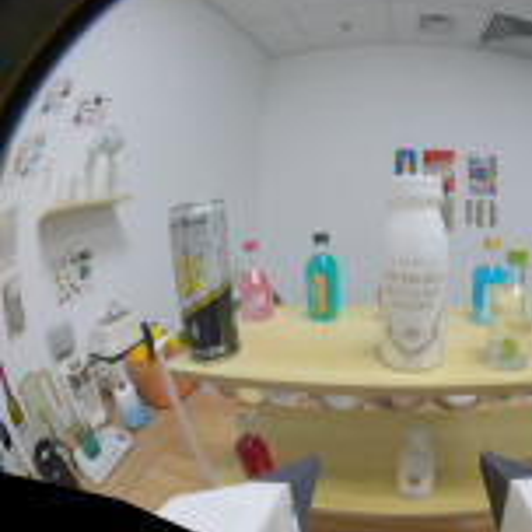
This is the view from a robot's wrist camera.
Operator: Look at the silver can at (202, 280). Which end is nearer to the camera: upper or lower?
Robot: Upper
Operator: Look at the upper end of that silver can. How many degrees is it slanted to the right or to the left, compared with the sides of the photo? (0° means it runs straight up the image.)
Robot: Left by 6°
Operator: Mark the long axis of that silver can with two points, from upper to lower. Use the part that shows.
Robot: (199, 201) and (215, 358)
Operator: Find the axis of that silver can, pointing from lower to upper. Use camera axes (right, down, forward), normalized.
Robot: x=-0.07, y=-0.99, z=-0.15
